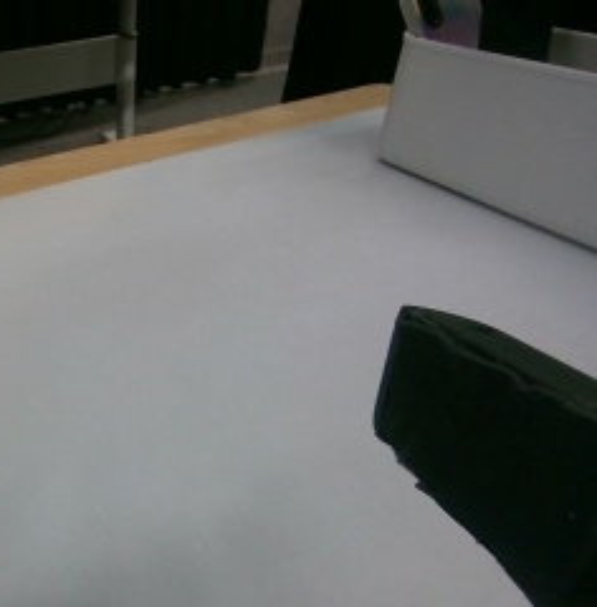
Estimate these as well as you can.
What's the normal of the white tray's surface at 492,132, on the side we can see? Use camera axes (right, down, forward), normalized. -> [-0.70, 0.34, -0.63]
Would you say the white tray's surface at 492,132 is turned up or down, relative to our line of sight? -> Down.
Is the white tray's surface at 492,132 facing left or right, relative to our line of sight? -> Left.
